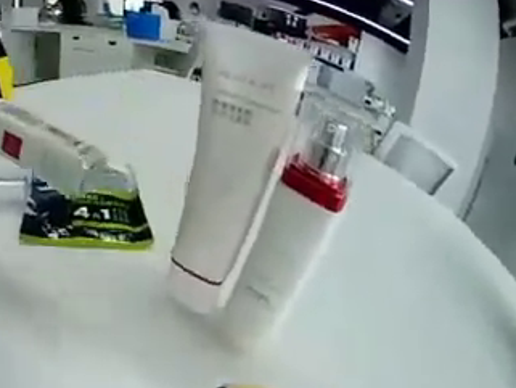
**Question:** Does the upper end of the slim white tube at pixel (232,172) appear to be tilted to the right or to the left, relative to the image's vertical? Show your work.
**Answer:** Ends: upper (259,33); lower (186,307)
Result: Right.

